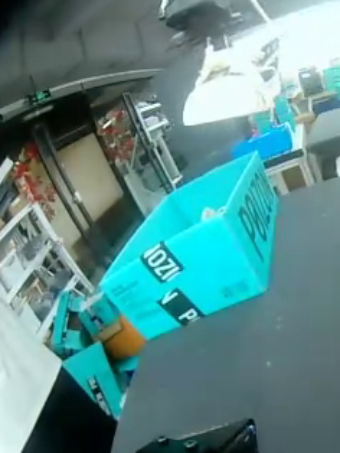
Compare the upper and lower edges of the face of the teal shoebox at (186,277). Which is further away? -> Lower.
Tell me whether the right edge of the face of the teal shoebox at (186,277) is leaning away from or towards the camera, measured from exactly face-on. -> Towards.
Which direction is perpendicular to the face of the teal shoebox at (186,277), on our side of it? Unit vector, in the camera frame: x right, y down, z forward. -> x=-0.31, y=0.45, z=-0.84
